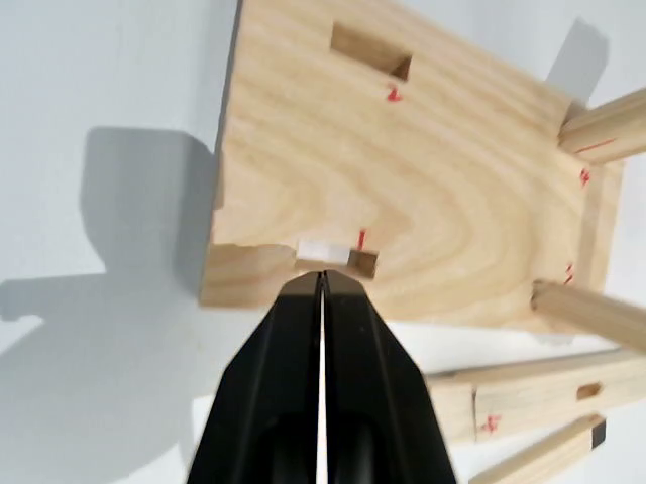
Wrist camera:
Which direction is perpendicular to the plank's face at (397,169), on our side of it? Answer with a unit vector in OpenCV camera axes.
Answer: (0.35, 0.01, -0.94)
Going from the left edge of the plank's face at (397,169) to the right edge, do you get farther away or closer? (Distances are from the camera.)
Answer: Farther away.
